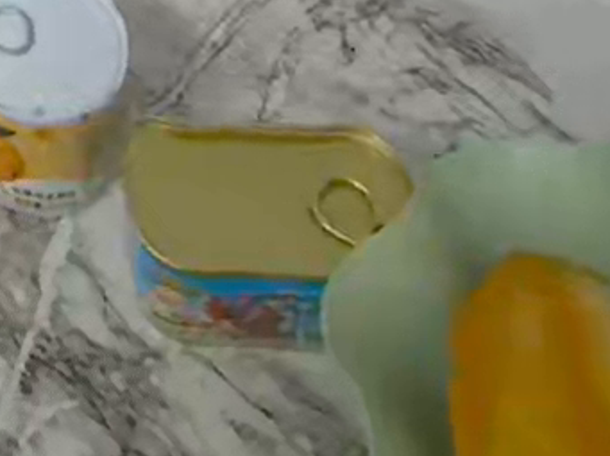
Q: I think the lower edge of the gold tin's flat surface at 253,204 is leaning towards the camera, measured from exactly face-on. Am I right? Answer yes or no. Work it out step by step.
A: Normal (right, down, forward): [0.07, -0.48, -0.87]
Result: Yes.
